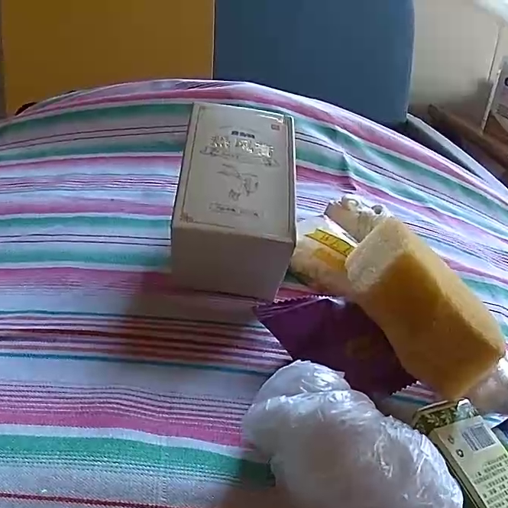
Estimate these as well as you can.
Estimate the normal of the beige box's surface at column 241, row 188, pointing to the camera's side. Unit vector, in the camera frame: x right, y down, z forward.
x=0.18, y=-0.57, z=-0.80
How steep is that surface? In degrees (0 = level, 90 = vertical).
26 degrees.
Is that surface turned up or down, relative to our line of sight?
Up.
